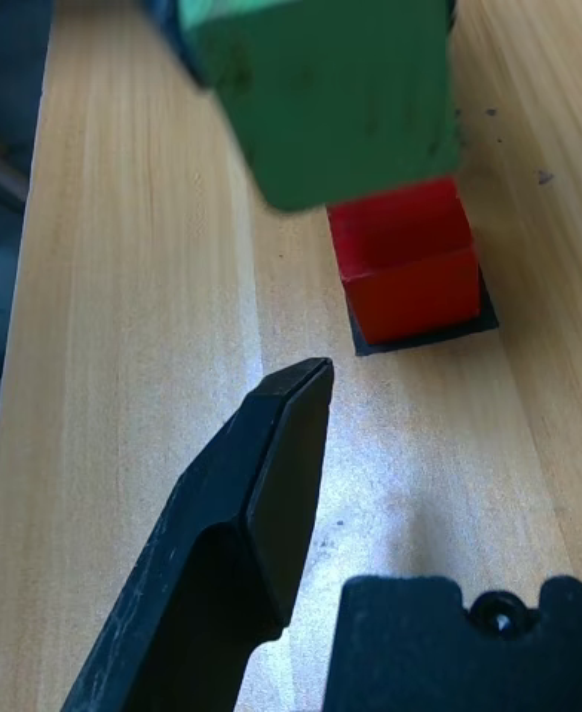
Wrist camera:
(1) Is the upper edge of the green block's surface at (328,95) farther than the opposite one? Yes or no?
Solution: No.
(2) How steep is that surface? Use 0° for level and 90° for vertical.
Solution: 83 deg.
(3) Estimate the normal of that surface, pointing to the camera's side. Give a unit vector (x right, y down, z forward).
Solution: (0.08, 0.80, -0.60)
